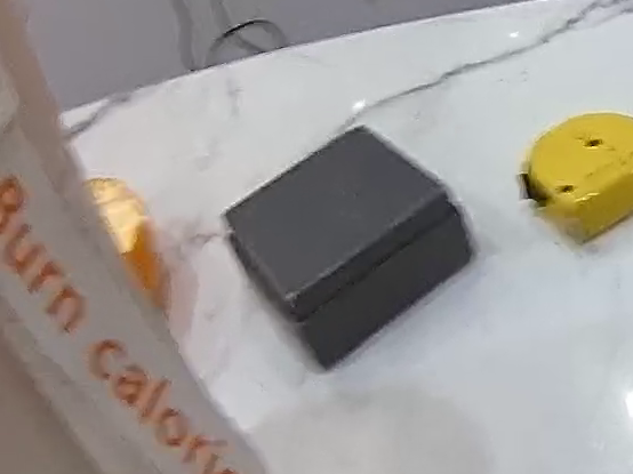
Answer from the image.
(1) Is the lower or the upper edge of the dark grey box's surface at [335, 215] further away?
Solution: Upper.
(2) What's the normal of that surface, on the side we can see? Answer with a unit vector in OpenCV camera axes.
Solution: (-0.35, -0.75, -0.56)
